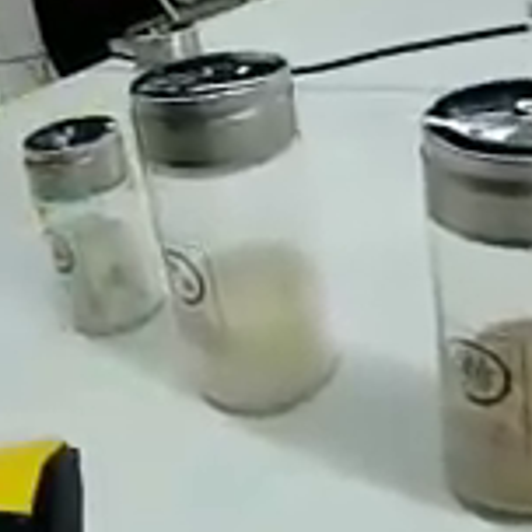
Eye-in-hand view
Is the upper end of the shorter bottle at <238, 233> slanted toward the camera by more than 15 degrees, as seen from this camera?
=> Yes
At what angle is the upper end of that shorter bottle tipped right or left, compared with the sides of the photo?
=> Left by 12 degrees
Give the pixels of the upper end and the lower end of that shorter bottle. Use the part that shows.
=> <204, 54> and <279, 411>
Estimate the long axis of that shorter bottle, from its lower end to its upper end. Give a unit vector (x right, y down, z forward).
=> x=-0.17, y=-0.86, z=-0.49
